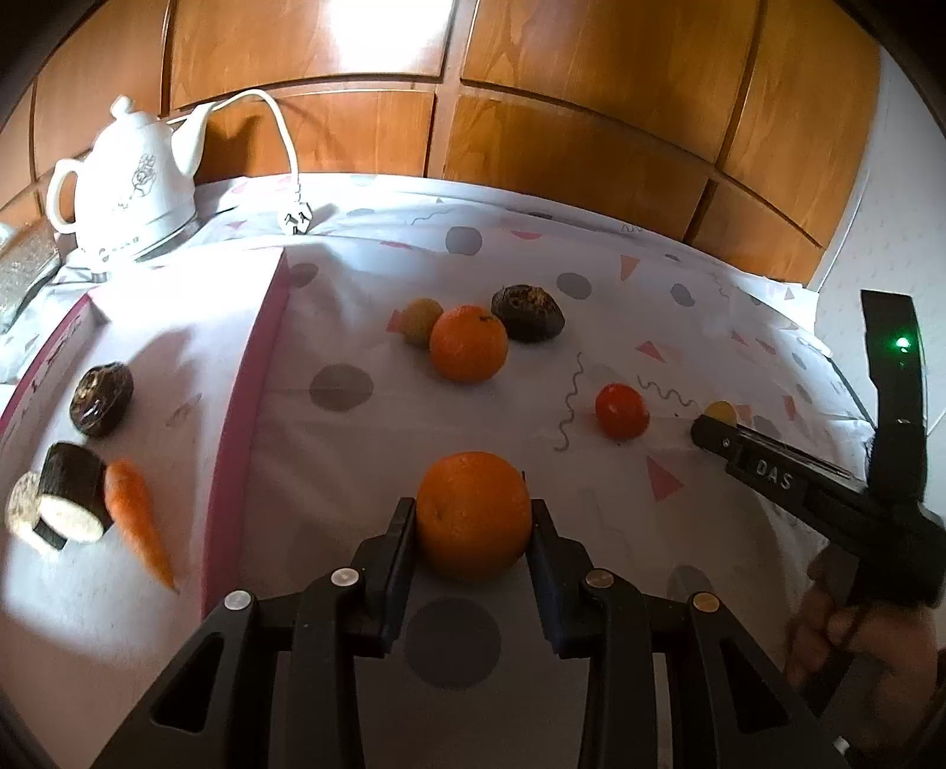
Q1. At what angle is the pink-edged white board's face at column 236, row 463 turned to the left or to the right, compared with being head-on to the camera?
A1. 71° right

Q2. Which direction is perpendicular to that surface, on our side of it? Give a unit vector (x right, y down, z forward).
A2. x=0.95, y=0.00, z=0.32

